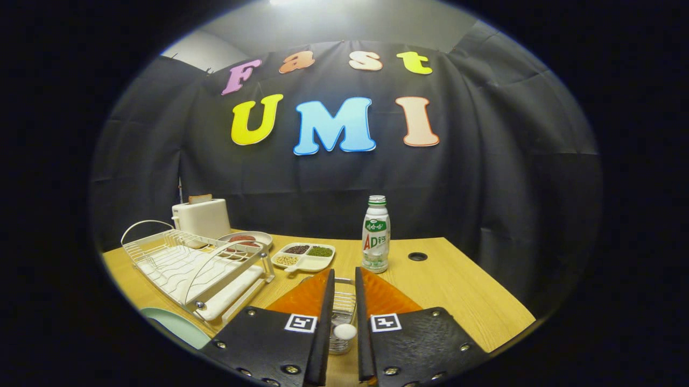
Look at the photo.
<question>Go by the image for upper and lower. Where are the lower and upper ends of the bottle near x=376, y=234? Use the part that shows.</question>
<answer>x=375, y=273 and x=376, y=195</answer>
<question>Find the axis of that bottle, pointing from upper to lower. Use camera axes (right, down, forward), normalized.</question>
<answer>[0.02, 1.00, 0.01]</answer>
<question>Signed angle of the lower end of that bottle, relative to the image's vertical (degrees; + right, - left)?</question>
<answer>-1</answer>
